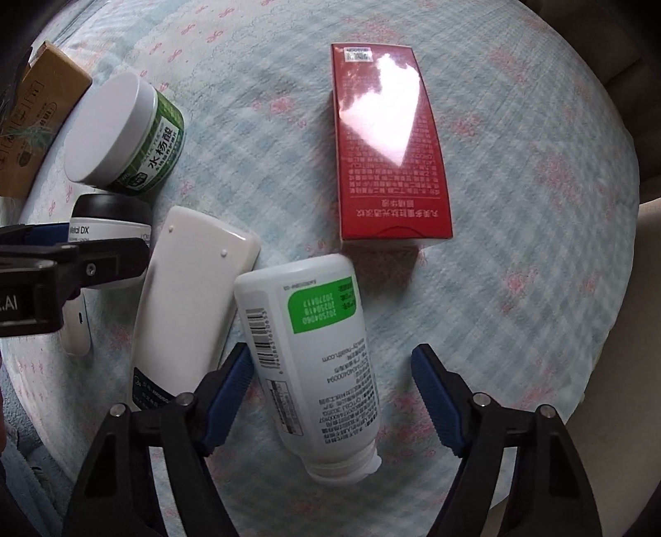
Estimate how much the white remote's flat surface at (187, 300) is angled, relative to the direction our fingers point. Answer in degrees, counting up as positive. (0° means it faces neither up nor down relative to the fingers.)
13

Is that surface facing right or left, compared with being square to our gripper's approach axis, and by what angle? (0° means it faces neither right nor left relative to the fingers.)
0 deg

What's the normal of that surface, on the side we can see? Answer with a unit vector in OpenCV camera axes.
x=0.00, y=-0.03, z=-1.00

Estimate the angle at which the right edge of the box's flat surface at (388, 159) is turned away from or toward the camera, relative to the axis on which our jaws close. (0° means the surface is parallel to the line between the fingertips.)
Away by 1 deg

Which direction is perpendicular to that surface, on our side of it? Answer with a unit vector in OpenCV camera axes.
x=0.02, y=0.00, z=-1.00

